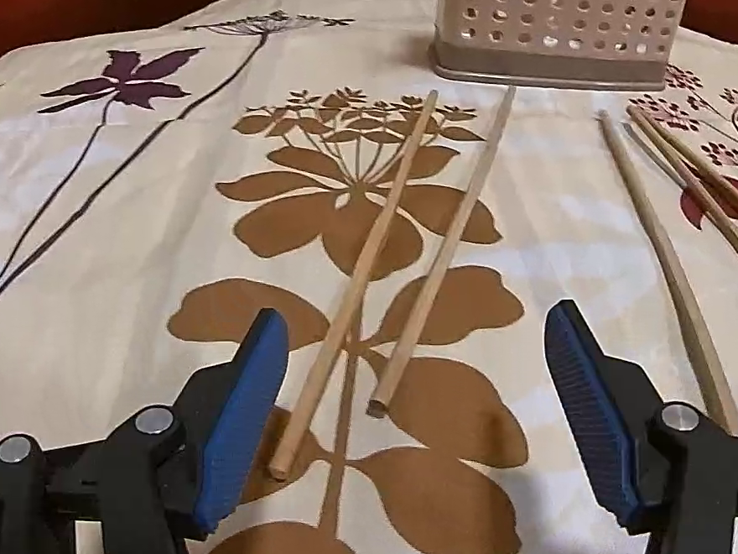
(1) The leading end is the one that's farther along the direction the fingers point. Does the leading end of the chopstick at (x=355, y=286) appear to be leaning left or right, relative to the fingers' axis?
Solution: right
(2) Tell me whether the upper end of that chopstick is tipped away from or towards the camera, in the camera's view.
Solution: away from the camera
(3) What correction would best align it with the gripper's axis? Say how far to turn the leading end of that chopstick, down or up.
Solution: turn it 21° down
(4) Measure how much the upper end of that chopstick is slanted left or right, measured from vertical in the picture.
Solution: 22° right
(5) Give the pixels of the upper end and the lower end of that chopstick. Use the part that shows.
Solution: (x=436, y=91) and (x=277, y=479)
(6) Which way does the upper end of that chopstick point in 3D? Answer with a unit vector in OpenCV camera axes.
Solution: x=0.28, y=-0.70, z=0.66
